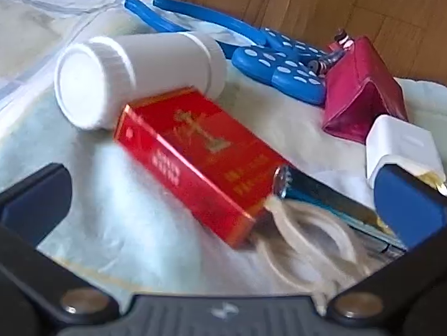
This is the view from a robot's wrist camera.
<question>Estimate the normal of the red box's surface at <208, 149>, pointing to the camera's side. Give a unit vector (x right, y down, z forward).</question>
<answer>(0.27, -0.73, -0.63)</answer>
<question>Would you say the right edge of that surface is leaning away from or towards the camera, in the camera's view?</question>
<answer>Away</answer>
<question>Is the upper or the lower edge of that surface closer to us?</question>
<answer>Lower</answer>
